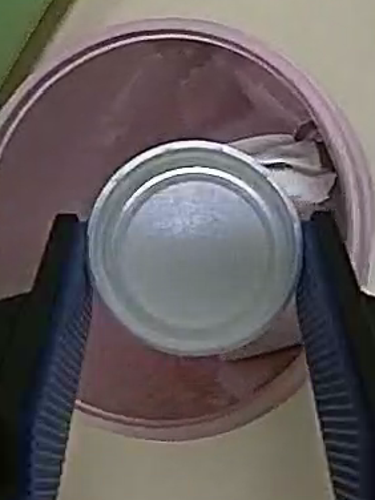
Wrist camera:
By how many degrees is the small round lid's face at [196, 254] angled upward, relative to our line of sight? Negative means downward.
-6
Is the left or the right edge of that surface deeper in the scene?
Left.
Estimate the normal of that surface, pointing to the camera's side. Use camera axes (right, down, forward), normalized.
x=-0.17, y=0.10, z=-0.98
